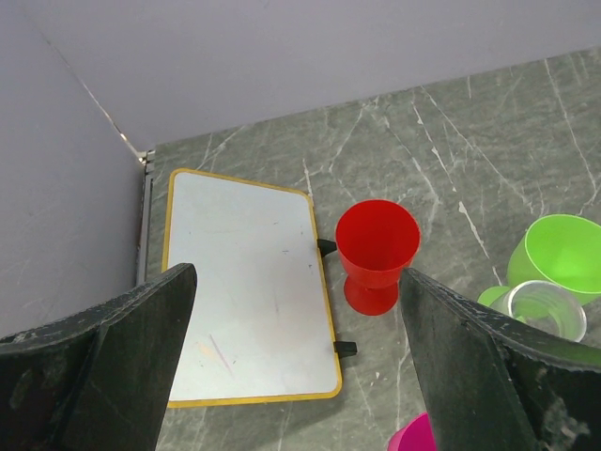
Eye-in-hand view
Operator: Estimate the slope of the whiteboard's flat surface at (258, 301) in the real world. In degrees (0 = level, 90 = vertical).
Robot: 33 degrees
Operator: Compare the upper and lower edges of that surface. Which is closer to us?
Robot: lower
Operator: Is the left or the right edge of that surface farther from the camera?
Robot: right
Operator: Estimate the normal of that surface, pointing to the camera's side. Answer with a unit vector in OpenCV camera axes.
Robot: (0.42, -0.53, -0.73)
